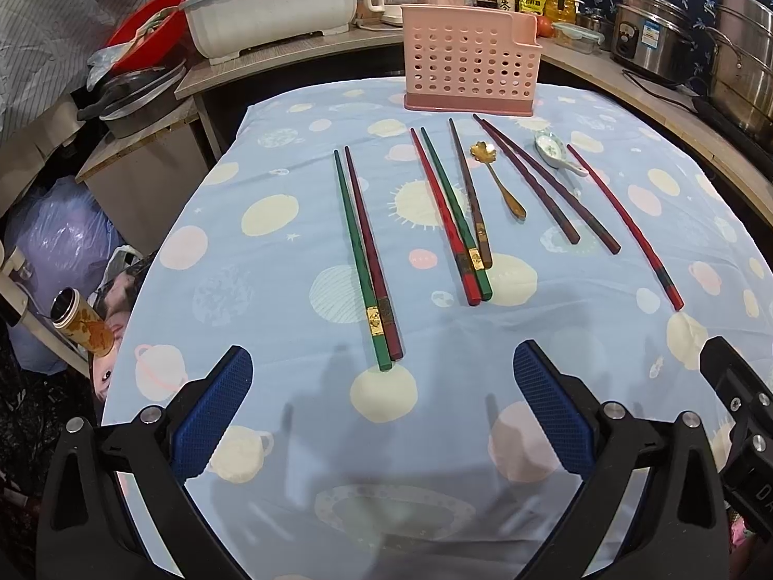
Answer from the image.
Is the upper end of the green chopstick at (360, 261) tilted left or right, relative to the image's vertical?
Left
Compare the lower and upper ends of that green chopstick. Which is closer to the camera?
Lower
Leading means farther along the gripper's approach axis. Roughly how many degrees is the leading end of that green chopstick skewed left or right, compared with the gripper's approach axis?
14° left
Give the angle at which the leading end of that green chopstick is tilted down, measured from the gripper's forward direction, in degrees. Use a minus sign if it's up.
-30
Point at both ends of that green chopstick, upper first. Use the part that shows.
(335, 150) and (387, 371)
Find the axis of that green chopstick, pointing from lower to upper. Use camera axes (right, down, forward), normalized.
(-0.22, -0.78, 0.59)
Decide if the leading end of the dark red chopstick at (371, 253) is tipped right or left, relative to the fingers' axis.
Left
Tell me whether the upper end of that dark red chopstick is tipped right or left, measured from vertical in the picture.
Left
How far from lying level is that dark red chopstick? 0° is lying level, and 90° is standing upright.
0°
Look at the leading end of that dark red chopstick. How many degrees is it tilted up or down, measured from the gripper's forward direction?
31° up
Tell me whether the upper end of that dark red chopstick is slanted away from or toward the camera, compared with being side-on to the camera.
Away
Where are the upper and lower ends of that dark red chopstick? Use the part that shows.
(345, 146) and (398, 360)
